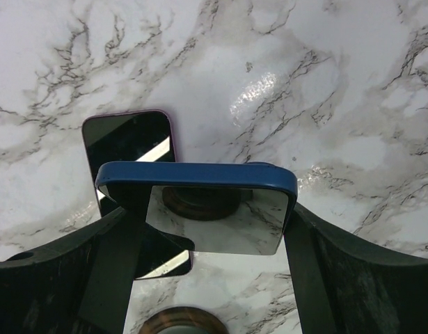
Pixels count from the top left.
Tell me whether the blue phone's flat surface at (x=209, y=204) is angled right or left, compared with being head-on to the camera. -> left
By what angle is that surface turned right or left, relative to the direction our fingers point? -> 4° left
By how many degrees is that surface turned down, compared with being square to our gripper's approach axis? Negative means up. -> 12
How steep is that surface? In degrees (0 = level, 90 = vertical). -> 50°
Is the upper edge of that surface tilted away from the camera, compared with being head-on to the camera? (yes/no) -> no
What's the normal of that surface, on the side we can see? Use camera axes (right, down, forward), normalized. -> x=-0.08, y=0.87, z=-0.48
